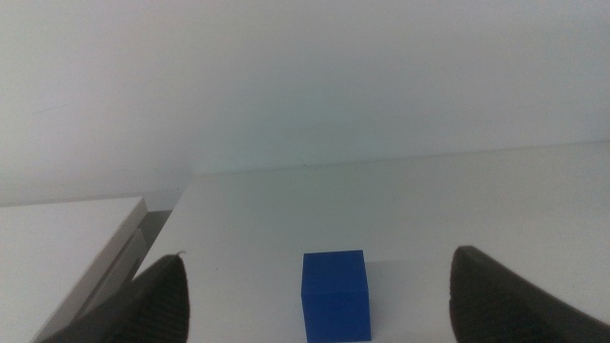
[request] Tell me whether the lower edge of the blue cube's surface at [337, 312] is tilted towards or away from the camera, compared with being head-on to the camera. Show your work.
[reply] Normal (right, down, forward): (0.02, 0.45, -0.89)
Result: Away
